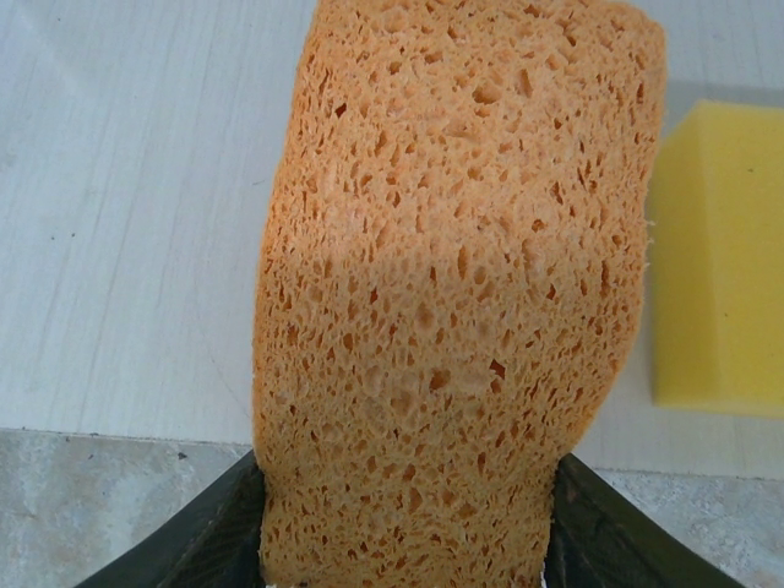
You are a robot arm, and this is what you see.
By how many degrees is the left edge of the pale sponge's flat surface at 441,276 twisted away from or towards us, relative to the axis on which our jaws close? Away by 1 degree
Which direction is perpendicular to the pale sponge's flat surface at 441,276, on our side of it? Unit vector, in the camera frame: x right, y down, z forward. x=-0.04, y=0.01, z=-1.00
